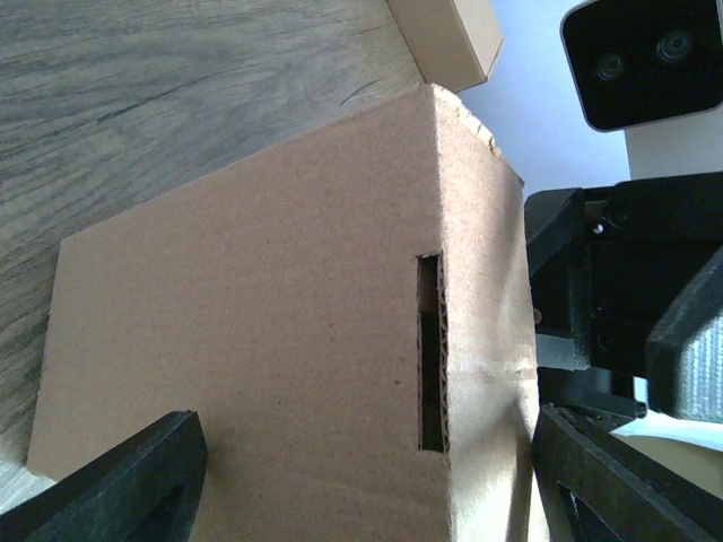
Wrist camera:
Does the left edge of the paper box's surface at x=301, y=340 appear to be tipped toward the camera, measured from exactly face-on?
nope

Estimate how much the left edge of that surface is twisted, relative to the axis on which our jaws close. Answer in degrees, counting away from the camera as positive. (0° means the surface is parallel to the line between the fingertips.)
37

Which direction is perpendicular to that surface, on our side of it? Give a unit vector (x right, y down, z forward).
x=-0.62, y=-0.16, z=-0.77

